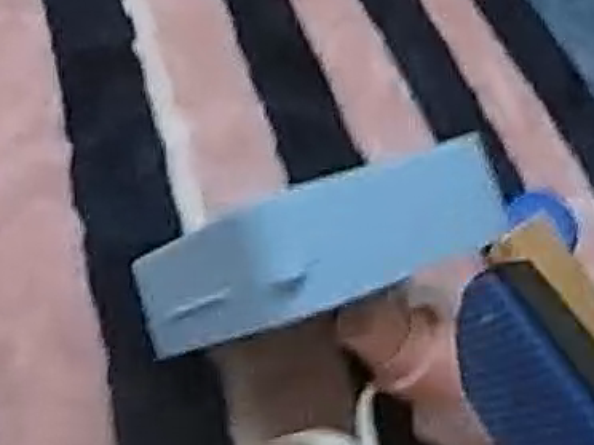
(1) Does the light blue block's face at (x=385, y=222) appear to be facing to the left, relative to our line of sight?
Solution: No
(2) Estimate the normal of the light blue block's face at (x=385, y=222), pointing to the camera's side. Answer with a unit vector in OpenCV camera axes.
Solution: [0.50, -0.24, -0.83]
